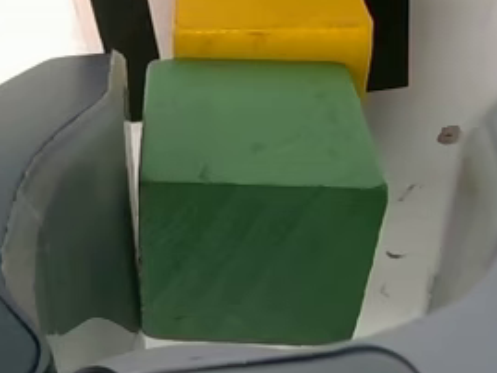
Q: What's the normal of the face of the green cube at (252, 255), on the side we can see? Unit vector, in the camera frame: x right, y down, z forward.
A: x=0.01, y=0.56, z=-0.83
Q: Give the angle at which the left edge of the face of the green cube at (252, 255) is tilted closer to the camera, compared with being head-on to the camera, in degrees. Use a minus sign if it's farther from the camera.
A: 1
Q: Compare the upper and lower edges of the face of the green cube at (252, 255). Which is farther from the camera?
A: Lower
